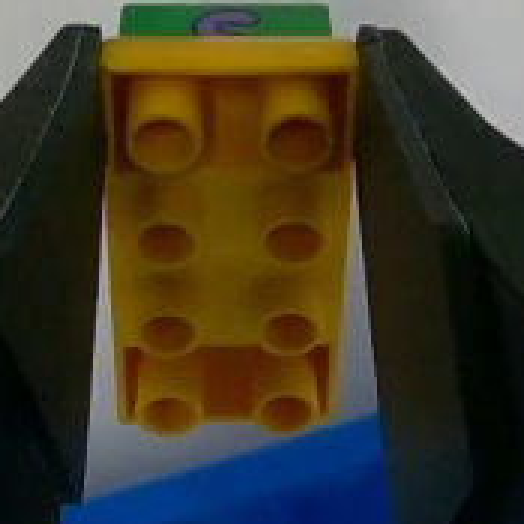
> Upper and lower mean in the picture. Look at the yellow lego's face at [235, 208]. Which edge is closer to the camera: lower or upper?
Upper
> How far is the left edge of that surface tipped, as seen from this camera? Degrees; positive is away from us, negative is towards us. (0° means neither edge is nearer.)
-4
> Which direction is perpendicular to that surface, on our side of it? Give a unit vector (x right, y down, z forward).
x=0.08, y=0.63, z=-0.78
